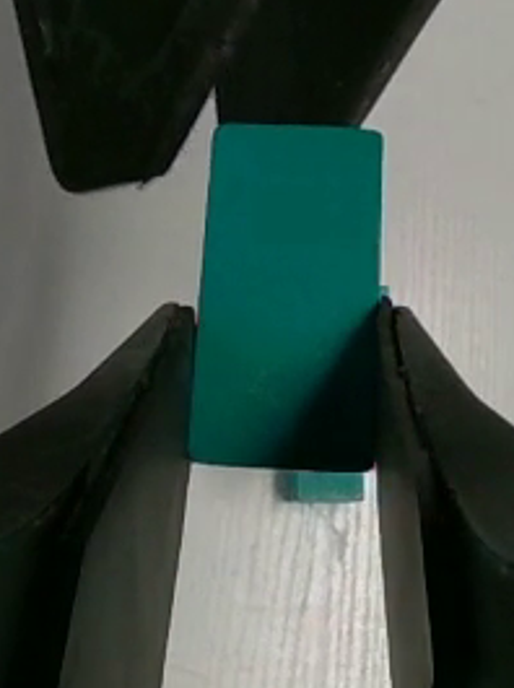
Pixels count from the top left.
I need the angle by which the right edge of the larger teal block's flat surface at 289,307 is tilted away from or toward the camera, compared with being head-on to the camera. 2° away
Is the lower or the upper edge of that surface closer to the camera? Lower
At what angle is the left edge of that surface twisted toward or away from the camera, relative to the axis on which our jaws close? 4° toward
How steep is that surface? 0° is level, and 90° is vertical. 6°
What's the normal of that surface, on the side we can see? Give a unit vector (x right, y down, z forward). x=0.01, y=-0.18, z=-0.98
